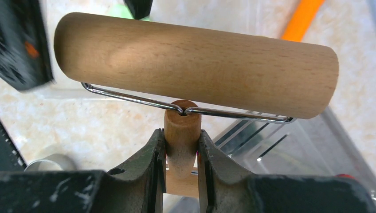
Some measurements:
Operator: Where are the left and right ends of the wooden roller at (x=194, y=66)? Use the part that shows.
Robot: (x=53, y=45) and (x=335, y=89)
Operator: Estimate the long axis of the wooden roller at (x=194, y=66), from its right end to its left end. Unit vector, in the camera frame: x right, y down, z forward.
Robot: (-0.98, -0.17, 0.06)
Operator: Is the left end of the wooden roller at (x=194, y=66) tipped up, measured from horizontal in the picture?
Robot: Yes
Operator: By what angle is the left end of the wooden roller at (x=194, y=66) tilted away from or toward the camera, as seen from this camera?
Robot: Away by 5 degrees
